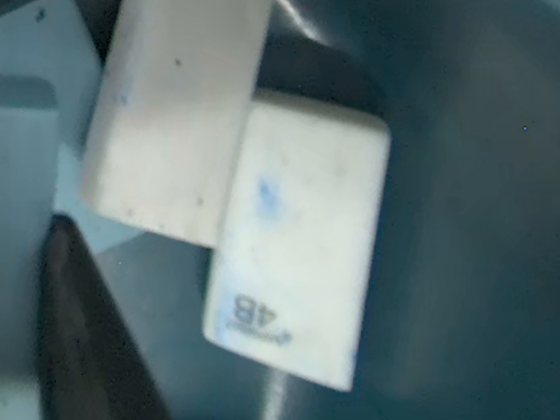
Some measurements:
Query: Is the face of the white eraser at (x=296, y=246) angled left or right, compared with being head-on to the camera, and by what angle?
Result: right by 7°
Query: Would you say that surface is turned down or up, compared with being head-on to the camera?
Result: down
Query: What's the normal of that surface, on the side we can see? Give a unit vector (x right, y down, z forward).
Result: (0.09, 0.46, -0.88)
